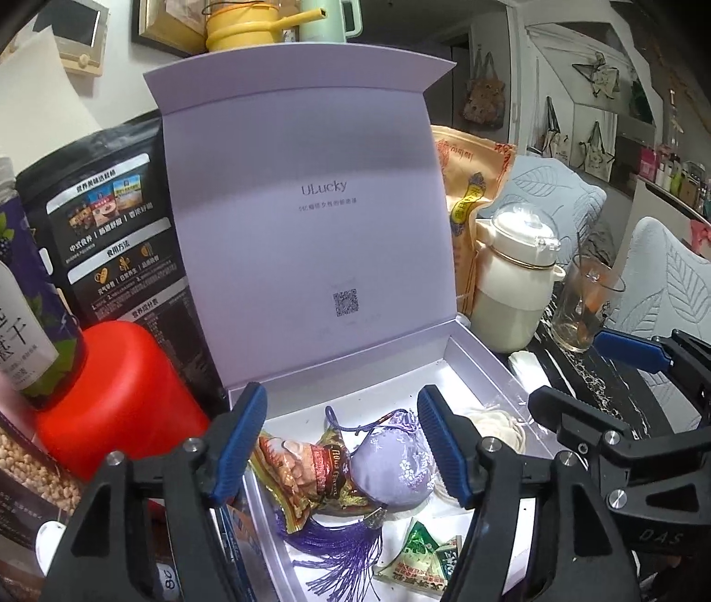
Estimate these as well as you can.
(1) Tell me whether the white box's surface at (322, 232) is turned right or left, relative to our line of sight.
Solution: Right.
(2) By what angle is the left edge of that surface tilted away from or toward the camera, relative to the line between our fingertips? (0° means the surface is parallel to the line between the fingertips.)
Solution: 18 degrees toward the camera.
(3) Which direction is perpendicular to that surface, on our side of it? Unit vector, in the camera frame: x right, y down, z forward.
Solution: x=0.37, y=0.21, z=-0.91
